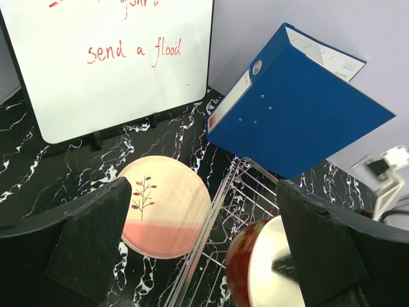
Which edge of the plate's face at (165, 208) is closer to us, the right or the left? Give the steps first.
Normal (right, down, forward): [0.47, -0.48, -0.74]
Result: Left.

